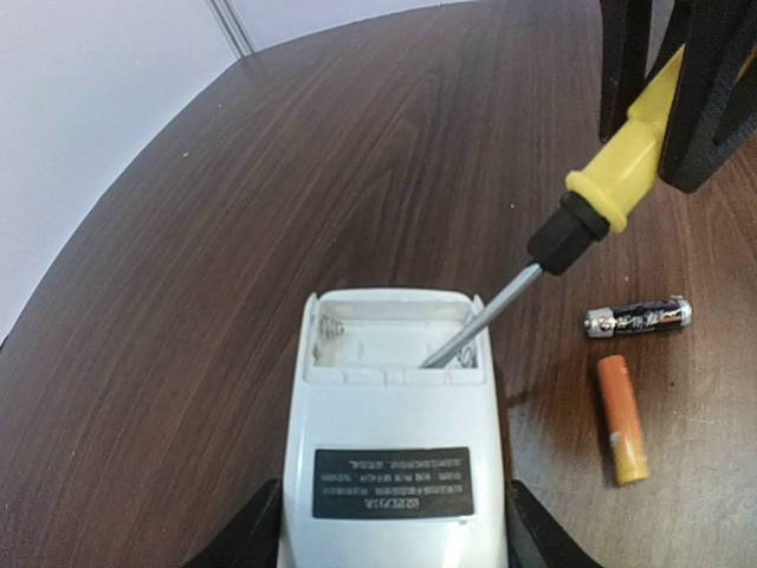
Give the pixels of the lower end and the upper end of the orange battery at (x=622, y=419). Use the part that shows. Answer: (x=632, y=482) and (x=609, y=357)
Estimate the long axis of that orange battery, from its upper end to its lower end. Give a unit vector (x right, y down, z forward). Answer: (-0.06, 0.80, -0.60)
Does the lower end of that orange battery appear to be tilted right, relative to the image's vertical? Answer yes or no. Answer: yes
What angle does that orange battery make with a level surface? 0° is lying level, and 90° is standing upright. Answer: 0 degrees
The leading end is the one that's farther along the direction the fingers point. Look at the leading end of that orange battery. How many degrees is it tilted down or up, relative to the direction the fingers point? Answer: 30 degrees up
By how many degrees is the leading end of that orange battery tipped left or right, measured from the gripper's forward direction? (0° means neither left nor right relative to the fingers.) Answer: 3 degrees right
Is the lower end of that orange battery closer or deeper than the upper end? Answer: closer
